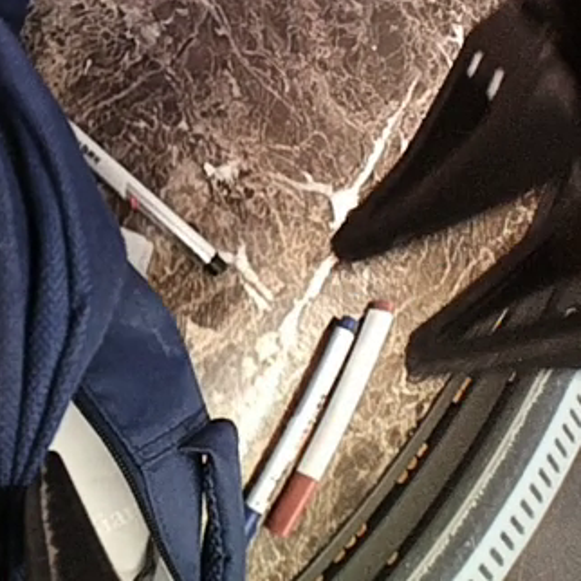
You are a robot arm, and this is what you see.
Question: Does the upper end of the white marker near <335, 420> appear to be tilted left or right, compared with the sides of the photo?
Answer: right

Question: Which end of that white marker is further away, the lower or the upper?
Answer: upper

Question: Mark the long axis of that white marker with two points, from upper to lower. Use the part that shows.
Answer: <385, 302> and <274, 533>

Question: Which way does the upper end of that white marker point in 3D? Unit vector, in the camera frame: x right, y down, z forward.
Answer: (0.39, -0.87, 0.30)

